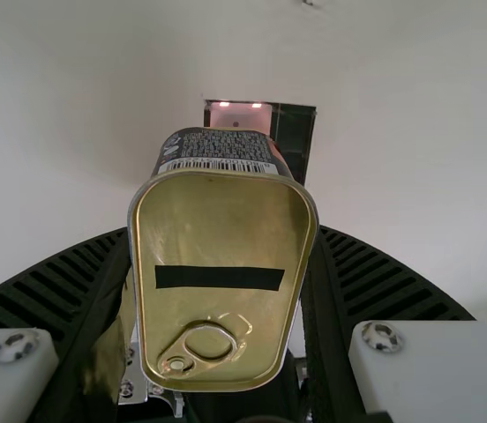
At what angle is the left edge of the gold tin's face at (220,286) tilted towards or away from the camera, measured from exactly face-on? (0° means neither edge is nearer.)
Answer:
5 degrees towards the camera
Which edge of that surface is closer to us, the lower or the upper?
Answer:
The upper edge
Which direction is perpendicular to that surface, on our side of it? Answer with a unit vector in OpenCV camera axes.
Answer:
(0.13, 0.38, -0.92)
